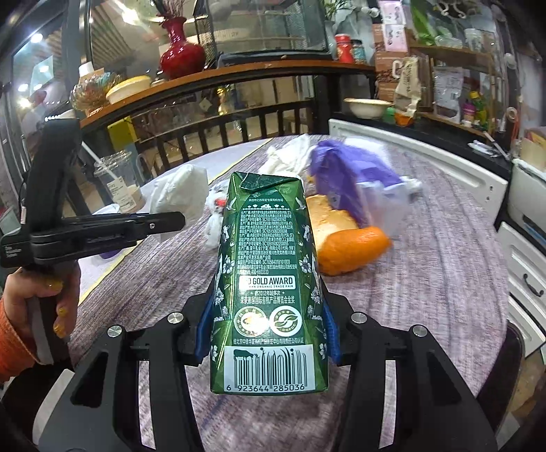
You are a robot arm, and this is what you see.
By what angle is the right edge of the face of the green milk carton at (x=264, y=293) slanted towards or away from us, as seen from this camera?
4° towards us.
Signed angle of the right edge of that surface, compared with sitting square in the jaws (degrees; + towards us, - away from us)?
3
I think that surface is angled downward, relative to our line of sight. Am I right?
No.
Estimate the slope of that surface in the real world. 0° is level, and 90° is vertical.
18°.
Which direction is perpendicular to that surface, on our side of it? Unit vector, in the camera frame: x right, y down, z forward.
x=-0.03, y=-0.59, z=-0.80
